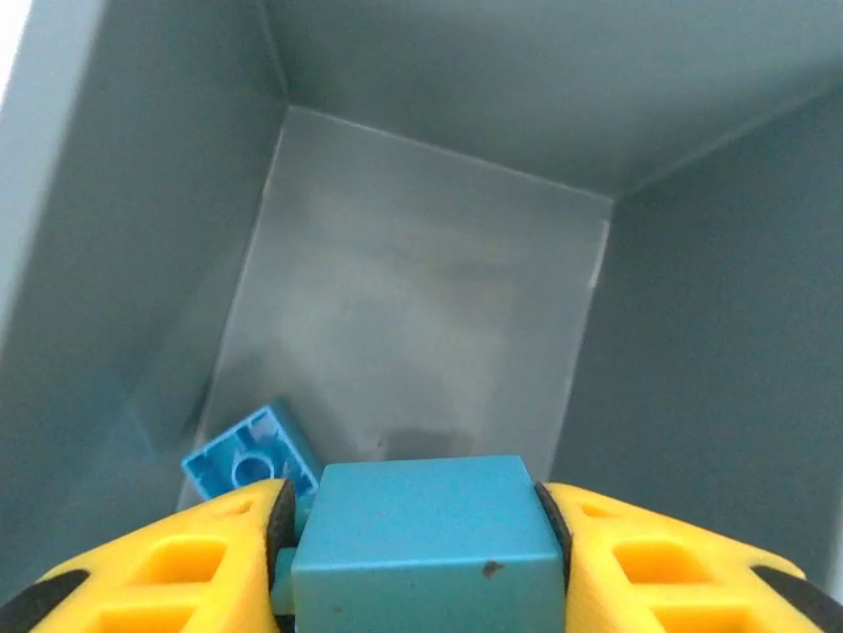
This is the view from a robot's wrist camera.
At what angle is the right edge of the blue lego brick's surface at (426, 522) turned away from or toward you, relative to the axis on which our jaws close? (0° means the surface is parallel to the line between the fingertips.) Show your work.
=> Normal (right, down, forward): (0.00, -0.98, -0.18)
Line between the fingertips: (1.00, -0.01, 0.01)
Result: 0°
